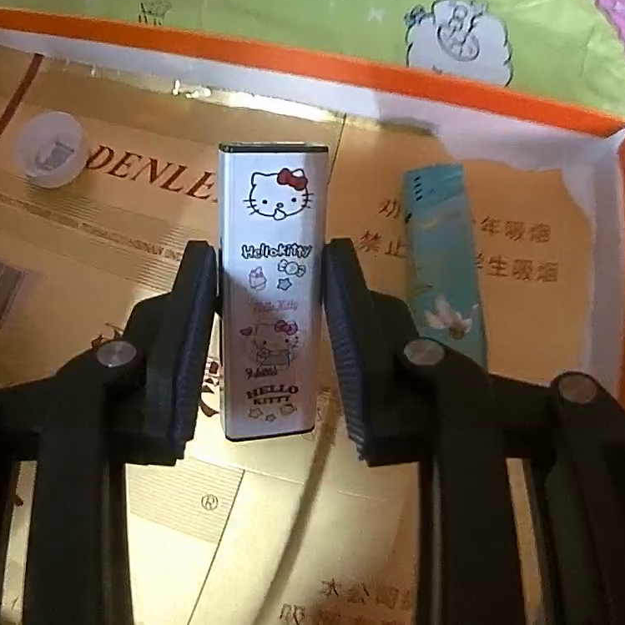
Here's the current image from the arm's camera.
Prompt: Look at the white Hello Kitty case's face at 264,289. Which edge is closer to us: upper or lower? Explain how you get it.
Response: Normal (right, down, forward): [0.17, 0.32, -0.93]
Result: Upper

